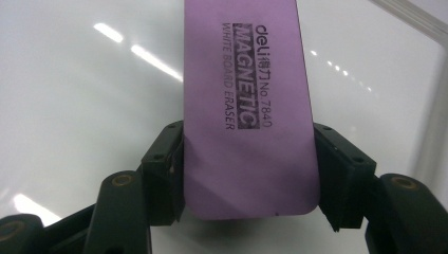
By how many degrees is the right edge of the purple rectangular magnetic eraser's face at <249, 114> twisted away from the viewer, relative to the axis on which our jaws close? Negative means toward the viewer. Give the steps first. Normal (right, down, forward): [-0.01, -0.20, -0.98]
Line between the fingertips: [1.00, 0.01, 0.01]
Result: -1
